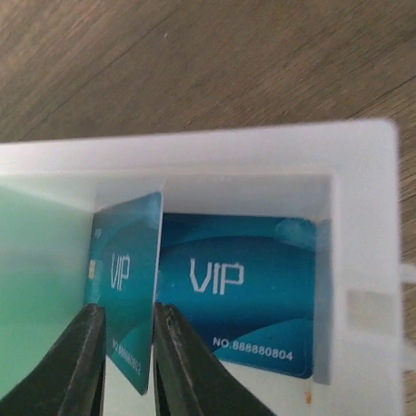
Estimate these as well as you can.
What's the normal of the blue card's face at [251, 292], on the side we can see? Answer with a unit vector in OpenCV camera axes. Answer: [-0.22, -0.12, -0.97]
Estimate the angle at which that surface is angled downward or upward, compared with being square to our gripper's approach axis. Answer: Up by 34°.
